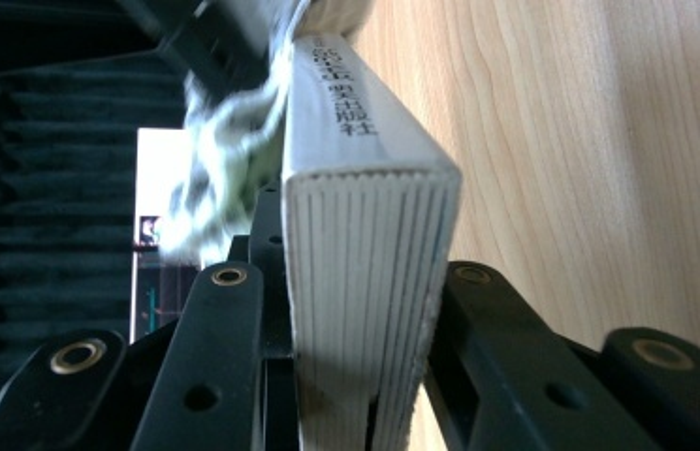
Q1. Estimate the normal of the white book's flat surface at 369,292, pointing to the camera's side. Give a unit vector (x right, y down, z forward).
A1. x=0.08, y=0.48, z=-0.88

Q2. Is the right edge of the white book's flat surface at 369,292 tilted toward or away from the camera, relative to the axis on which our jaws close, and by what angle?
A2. 2 degrees toward the camera

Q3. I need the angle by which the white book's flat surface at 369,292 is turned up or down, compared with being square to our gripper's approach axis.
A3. 11 degrees down

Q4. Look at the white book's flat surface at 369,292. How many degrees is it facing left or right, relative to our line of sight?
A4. 8 degrees right

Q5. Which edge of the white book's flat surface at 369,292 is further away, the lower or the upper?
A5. the lower edge

